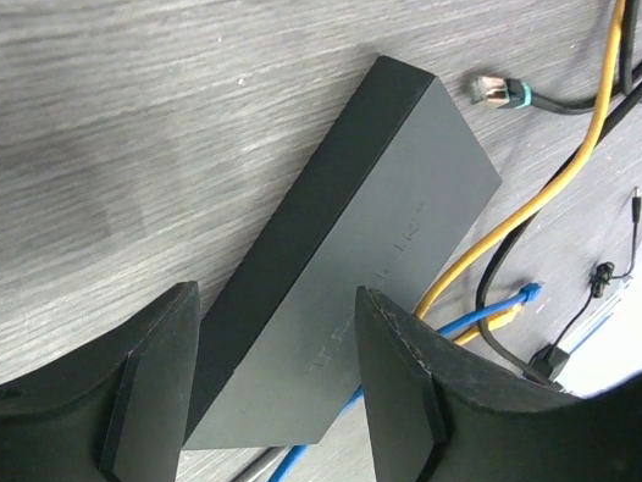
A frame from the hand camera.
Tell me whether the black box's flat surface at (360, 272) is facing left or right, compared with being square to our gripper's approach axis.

Right

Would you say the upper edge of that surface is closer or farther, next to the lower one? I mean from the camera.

Closer

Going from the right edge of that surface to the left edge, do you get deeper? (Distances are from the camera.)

No

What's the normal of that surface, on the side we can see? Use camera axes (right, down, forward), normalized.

x=0.64, y=0.49, z=-0.60

